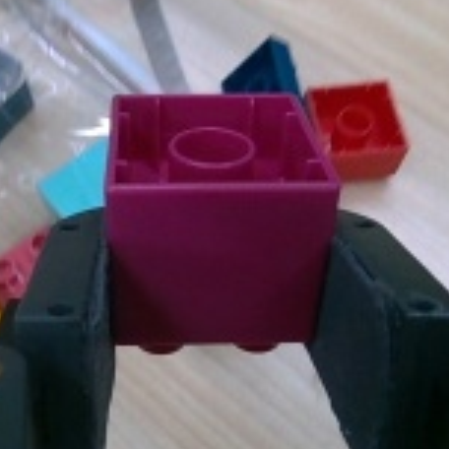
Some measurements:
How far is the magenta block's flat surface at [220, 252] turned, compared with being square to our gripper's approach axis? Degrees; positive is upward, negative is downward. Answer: -10
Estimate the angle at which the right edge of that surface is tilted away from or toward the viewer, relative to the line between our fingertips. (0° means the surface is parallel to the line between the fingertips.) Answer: 1° toward
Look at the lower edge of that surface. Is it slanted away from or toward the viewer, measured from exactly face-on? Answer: away
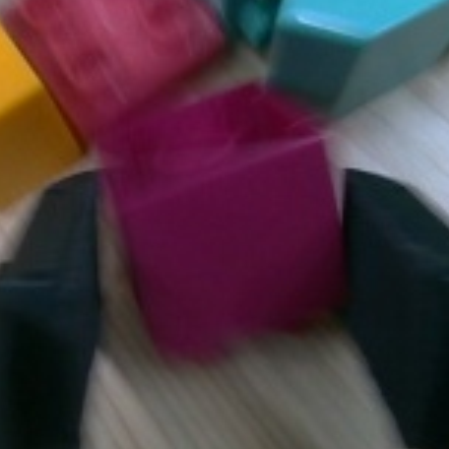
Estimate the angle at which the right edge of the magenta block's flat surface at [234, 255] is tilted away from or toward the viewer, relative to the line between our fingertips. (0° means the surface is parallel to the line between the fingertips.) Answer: 9° away
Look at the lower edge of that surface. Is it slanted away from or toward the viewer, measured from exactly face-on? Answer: away
